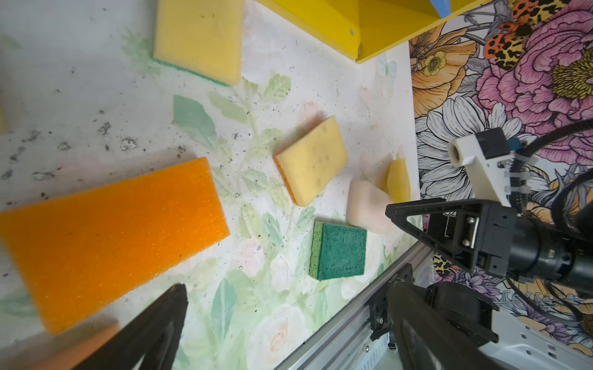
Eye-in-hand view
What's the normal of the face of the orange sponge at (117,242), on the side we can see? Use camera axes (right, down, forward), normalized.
x=0.69, y=-0.03, z=-0.72

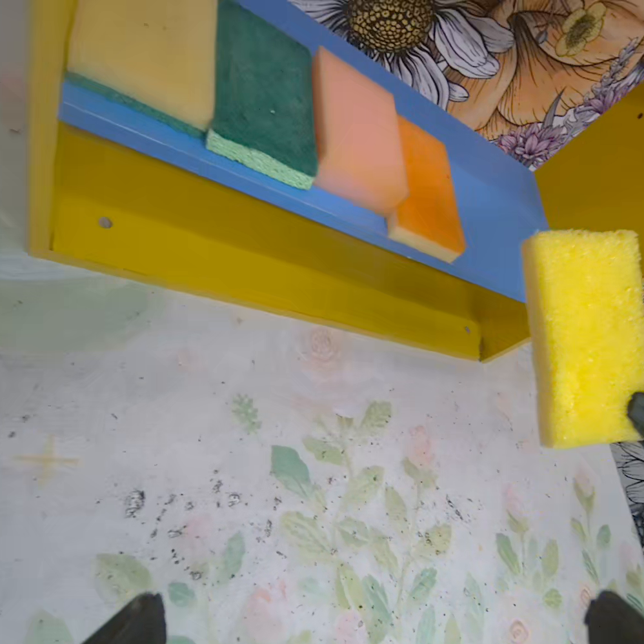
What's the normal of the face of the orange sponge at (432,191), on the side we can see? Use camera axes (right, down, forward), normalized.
x=0.50, y=-0.40, z=-0.77

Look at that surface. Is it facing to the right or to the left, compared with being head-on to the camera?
right

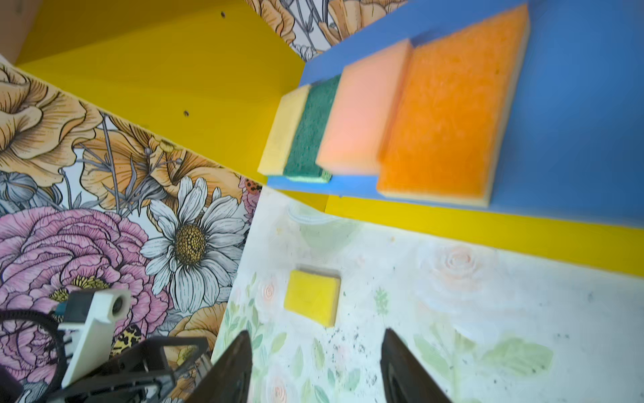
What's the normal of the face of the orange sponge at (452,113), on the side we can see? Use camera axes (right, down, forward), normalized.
x=-0.69, y=-0.31, z=-0.66

